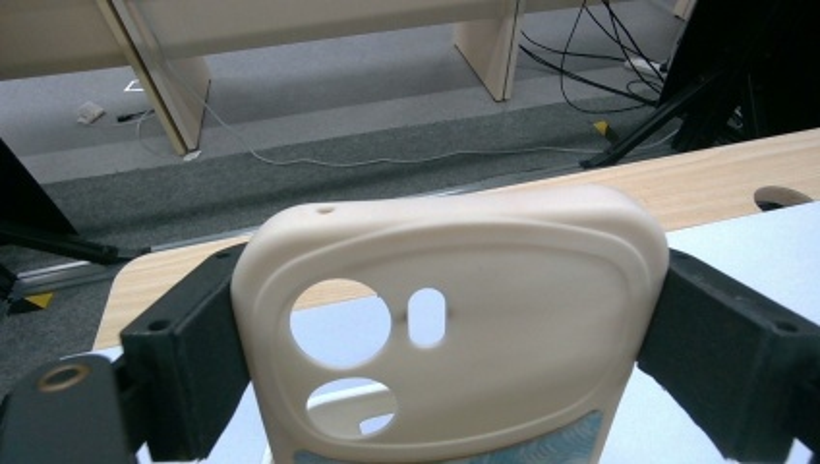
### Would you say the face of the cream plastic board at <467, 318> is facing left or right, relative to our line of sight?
Right.

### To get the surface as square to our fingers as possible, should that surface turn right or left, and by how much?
Turn it 5° left.

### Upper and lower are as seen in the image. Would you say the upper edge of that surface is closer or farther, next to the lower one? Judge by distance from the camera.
Closer.

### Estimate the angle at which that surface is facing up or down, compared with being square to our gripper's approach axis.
5° down.

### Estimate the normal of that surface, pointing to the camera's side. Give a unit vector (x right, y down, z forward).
(0.08, 0.38, -0.92)

